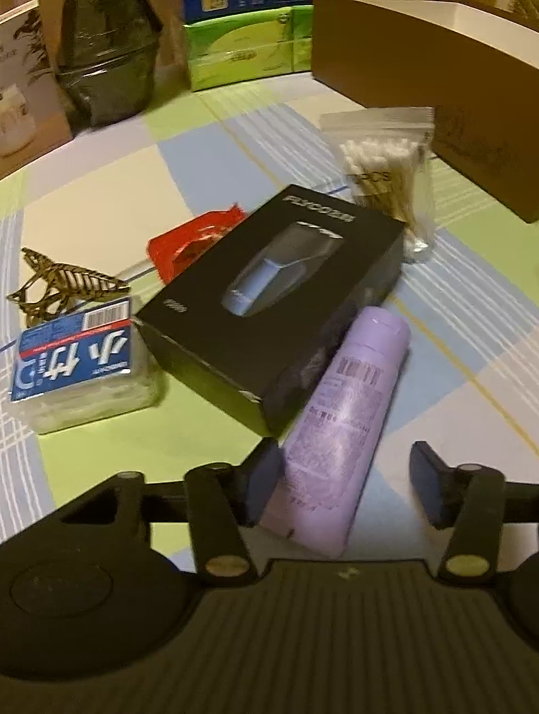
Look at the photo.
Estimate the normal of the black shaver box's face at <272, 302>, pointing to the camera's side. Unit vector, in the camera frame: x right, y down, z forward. x=-0.10, y=-0.55, z=-0.83
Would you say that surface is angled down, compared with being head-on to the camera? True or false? False
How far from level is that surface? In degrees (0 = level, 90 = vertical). 2 degrees
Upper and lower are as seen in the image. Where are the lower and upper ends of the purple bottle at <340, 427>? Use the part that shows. <296, 544> and <383, 309>
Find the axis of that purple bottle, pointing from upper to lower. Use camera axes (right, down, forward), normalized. x=-0.40, y=0.84, z=-0.35
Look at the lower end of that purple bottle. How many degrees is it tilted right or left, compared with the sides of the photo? Left by 20 degrees
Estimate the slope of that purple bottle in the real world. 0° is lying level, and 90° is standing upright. 6 degrees
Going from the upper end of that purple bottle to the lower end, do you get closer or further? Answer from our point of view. Closer
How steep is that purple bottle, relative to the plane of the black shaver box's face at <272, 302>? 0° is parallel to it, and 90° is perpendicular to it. 8 degrees
